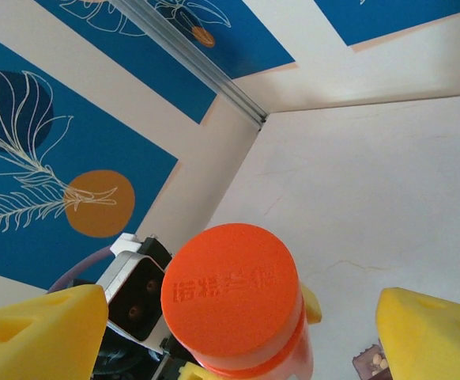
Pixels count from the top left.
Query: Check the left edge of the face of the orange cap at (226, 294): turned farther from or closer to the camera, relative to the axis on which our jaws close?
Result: farther from the camera
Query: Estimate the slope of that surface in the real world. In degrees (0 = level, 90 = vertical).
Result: 36 degrees
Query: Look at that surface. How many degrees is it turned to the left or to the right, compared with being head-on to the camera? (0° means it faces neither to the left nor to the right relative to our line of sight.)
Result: to the left by 12 degrees
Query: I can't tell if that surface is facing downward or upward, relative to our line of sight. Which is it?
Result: upward
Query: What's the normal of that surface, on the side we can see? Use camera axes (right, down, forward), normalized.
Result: x=-0.17, y=-0.71, z=-0.68
